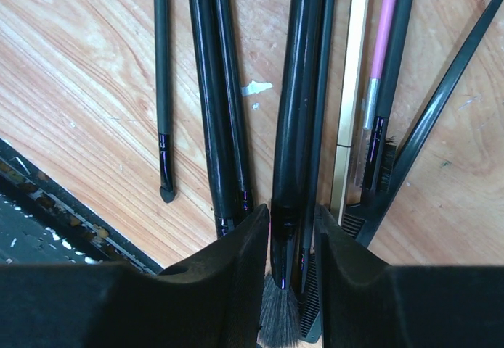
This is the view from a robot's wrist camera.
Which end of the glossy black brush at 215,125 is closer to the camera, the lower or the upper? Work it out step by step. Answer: Ends: lower 230,235; upper 199,0
Axis, upper to lower (right, down, forward): [0.08, 0.91, 0.40]
Result: The upper end
